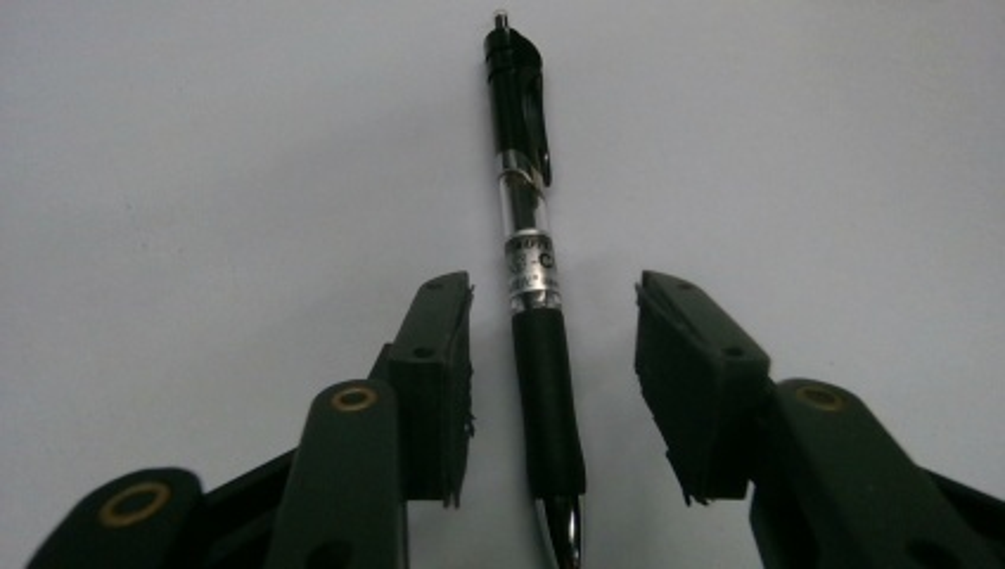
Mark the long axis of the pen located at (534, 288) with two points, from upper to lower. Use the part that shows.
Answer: (506, 11) and (562, 568)
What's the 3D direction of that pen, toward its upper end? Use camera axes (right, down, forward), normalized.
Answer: x=-0.07, y=-0.93, z=0.35
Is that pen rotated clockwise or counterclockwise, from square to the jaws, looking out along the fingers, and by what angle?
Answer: 5 degrees counterclockwise
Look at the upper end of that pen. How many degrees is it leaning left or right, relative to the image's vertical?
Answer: 6 degrees left
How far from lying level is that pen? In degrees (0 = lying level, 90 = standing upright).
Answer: 2 degrees
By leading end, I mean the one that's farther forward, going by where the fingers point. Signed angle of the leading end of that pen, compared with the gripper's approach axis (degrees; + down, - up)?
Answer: -52
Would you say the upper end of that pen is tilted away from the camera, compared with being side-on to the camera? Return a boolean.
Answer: True
